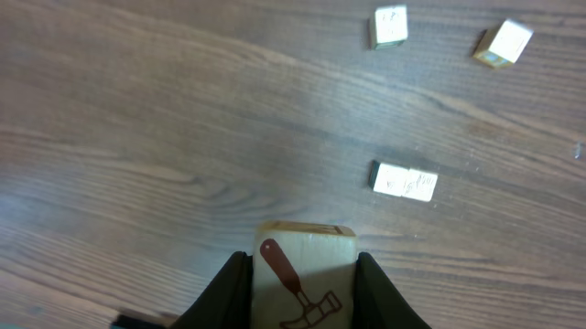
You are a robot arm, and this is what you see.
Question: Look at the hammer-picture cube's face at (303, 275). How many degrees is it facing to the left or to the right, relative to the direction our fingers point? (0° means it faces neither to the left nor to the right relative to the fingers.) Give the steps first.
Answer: Normal (right, down, forward): x=0.02, y=-0.02, z=-1.00
Fingers: x=0.01, y=-0.44, z=0.90
Result: 1° to the right.

